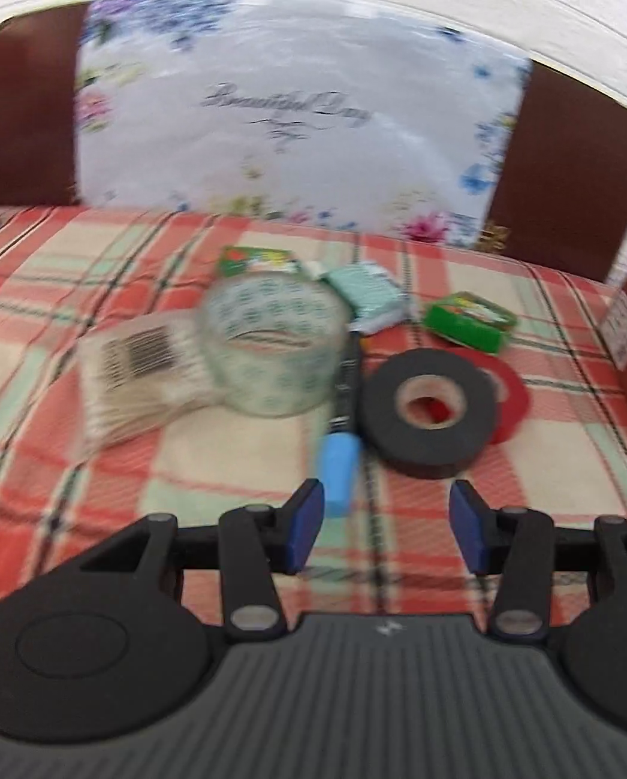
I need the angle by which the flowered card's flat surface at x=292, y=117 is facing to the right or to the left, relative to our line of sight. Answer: 4° to the left
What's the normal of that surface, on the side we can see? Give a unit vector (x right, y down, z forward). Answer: [-0.01, 0.65, -0.76]
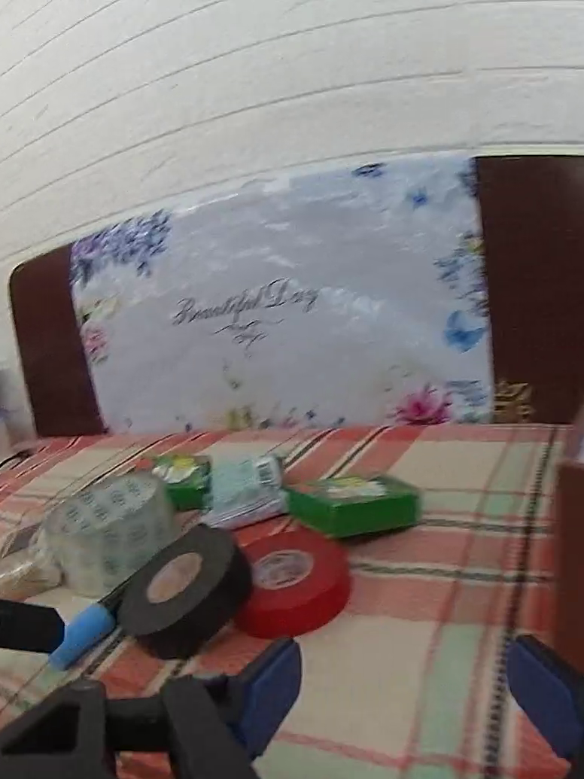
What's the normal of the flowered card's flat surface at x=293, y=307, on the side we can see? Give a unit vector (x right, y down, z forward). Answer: [-0.44, 0.25, -0.86]
